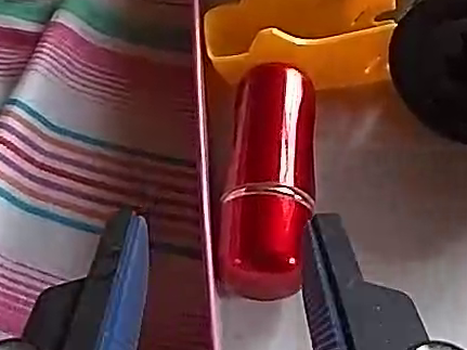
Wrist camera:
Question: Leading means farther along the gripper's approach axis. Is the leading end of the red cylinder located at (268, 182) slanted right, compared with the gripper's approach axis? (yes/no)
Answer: Yes.

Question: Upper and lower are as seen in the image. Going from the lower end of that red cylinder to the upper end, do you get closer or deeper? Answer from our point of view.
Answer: Deeper.

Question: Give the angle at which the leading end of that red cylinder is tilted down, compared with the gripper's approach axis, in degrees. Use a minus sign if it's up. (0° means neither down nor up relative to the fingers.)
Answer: -32

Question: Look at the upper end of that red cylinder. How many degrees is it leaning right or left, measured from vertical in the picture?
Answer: 9° right.

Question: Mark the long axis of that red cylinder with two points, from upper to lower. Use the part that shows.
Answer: (285, 64) and (249, 299)

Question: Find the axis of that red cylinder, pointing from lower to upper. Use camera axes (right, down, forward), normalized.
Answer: (0.16, -0.83, 0.53)

